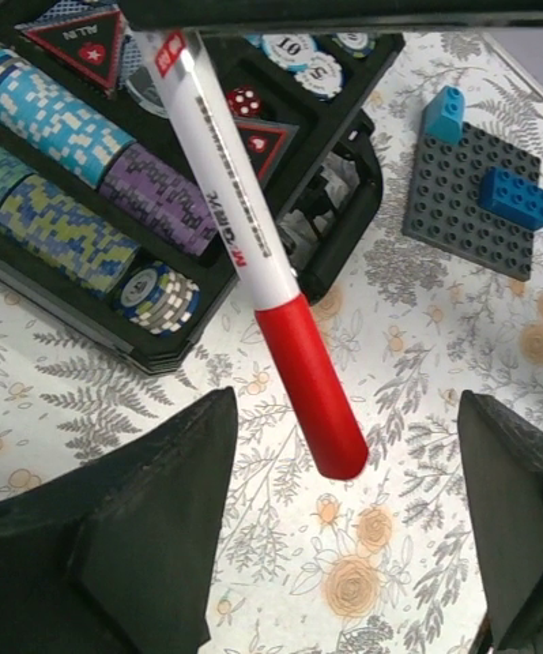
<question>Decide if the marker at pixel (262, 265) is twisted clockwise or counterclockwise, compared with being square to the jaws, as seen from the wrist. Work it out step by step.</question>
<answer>Ends: upper (163, 23); lower (350, 479)
Axis, lower to upper (right, down, forward): x=-0.37, y=-0.89, z=-0.24
Fingers: x=0.09, y=-0.76, z=0.64
Result: counterclockwise</answer>
